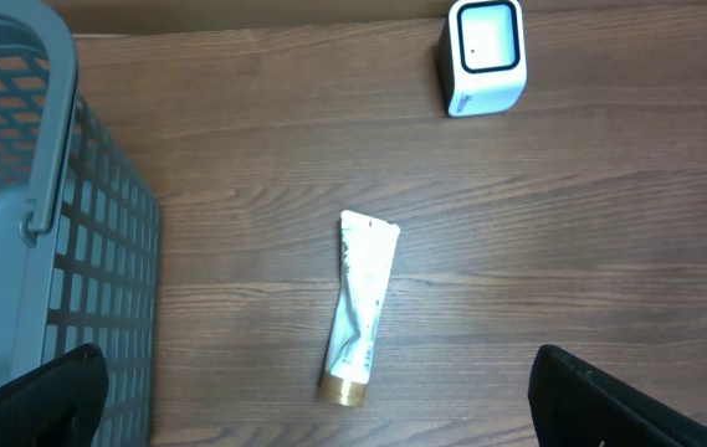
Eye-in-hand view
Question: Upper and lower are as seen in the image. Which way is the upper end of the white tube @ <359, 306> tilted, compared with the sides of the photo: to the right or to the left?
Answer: right

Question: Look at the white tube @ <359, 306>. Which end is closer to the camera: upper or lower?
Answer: lower

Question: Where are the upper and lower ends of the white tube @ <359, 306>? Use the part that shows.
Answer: <374, 215> and <342, 404>

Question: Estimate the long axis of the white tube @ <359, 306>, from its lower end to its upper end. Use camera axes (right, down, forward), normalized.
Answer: [0.17, -0.92, 0.36]

